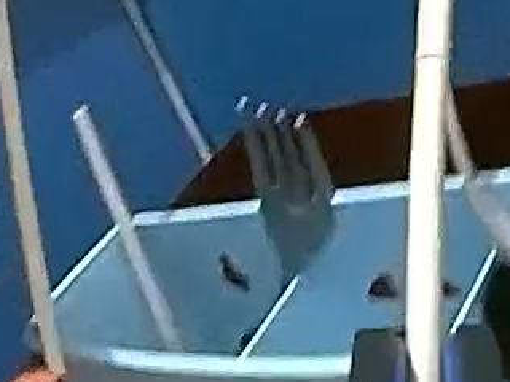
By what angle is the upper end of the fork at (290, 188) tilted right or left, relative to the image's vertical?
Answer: 11 degrees left
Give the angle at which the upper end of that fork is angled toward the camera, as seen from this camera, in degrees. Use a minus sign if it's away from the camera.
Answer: 48
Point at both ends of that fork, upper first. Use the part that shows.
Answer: (273, 98) and (308, 278)
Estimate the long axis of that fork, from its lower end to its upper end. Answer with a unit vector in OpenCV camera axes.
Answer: (-0.16, -0.67, -0.73)
